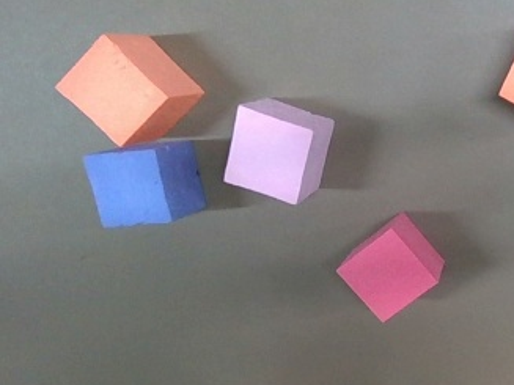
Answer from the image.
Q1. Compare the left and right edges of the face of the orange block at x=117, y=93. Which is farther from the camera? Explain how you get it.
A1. Normal (right, down, forward): [-0.38, 0.28, -0.88]
Result: the left edge

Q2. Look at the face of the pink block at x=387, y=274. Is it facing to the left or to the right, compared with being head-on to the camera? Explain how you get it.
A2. Normal (right, down, forward): [-0.39, 0.23, -0.89]
Result: to the left

